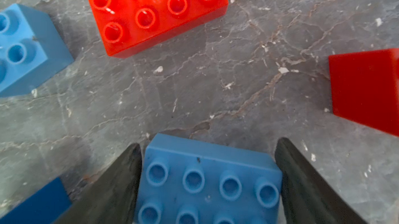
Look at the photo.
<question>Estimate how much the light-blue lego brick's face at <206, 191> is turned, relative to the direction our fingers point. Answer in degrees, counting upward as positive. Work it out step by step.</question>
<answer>Normal (right, down, forward): (0.00, 0.16, -0.99)
Fingers: (0.04, -0.69, 0.73)
Result: 34</answer>
